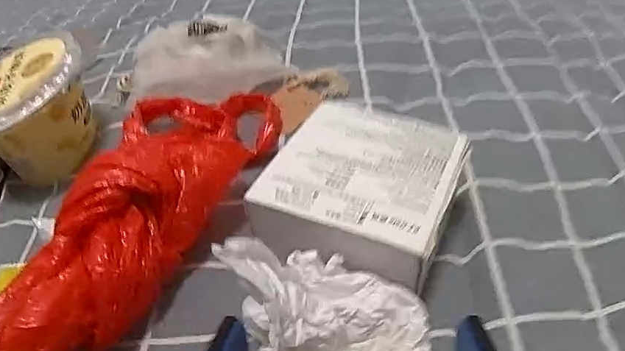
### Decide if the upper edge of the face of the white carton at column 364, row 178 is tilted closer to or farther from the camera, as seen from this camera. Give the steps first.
Normal (right, down, forward): (-0.09, -0.72, -0.69)
Result: Farther from the camera

